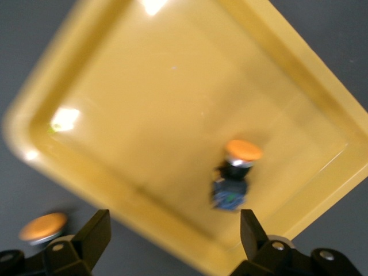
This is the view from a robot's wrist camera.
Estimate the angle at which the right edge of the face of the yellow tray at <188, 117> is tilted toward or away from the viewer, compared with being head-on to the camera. Away from the viewer by 3 degrees.
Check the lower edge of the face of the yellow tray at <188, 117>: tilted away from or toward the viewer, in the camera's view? Away from the viewer.
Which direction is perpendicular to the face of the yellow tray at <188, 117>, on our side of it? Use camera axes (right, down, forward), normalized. [0.03, 0.32, -0.95]
